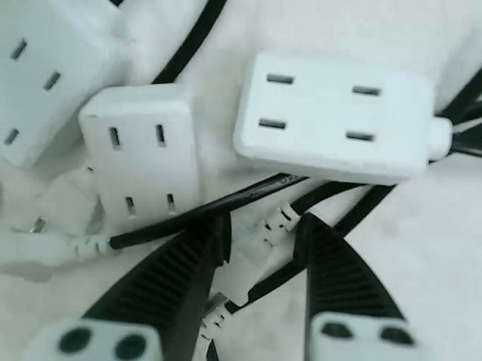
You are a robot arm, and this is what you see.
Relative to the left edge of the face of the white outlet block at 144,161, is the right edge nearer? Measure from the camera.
yes
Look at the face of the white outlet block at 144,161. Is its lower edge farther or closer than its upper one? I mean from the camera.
farther
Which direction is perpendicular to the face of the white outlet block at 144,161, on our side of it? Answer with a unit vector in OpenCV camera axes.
(-0.09, 0.46, -0.88)
